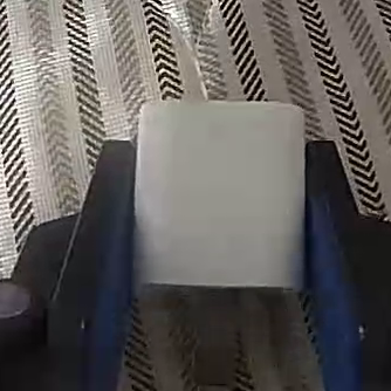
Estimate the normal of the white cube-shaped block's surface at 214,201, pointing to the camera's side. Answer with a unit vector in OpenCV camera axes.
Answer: [0.01, -0.15, -0.99]
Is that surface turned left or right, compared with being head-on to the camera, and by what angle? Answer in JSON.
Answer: {"direction": "right", "degrees": 2}
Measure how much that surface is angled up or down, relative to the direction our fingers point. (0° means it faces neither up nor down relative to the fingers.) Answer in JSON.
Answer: {"direction": "up", "degrees": 41}
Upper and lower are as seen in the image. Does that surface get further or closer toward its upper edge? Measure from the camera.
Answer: further
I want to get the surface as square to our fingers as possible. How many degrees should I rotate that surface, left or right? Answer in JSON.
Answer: {"turn": "left", "degrees": 2}
